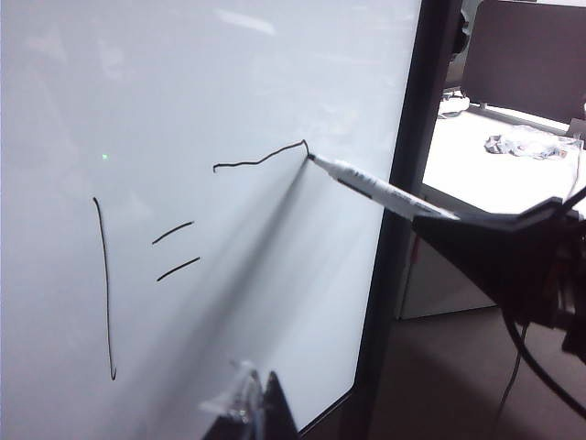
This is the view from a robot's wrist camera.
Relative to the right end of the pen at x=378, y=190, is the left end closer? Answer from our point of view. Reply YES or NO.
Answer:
NO
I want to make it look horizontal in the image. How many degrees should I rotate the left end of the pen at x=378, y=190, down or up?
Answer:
Turn it 25 degrees down
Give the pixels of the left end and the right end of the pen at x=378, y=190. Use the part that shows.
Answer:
x=307, y=156 and x=454, y=225
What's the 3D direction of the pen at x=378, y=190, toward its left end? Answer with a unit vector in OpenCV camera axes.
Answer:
(-0.76, -0.44, 0.48)
